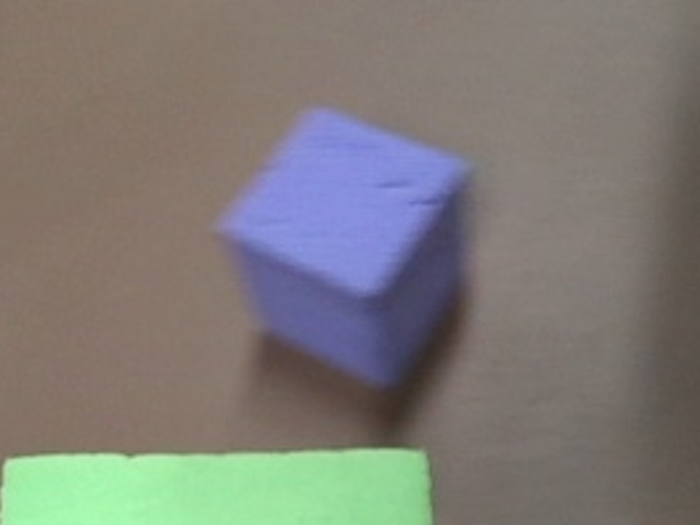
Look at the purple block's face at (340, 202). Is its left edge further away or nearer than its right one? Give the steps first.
Normal (right, down, forward): [-0.14, -0.55, -0.82]
Result: Further away
